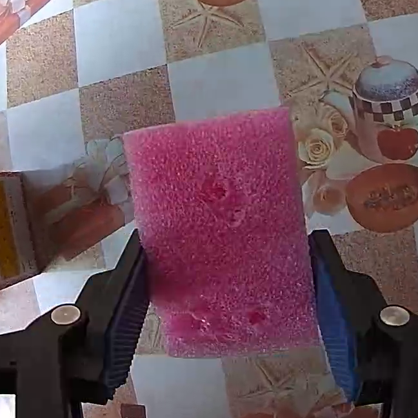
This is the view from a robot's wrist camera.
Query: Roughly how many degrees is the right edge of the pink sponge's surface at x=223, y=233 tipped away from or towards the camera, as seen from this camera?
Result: Towards by 7°.
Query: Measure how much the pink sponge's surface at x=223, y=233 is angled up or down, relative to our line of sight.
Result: Down by 12°.
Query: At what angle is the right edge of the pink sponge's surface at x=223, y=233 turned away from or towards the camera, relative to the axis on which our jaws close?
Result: Towards by 5°.
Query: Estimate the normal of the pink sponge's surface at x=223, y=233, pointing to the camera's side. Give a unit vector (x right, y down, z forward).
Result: [-0.15, 0.14, -0.98]
